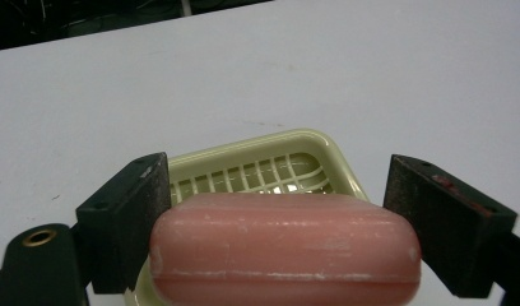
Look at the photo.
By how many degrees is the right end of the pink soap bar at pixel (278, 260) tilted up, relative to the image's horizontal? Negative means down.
-4
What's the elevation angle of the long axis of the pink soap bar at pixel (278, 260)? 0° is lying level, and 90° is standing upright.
1 degree
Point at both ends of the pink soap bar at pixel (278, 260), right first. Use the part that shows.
(422, 270) and (149, 250)
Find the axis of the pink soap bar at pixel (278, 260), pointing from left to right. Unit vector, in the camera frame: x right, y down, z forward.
x=1.00, y=0.06, z=0.00
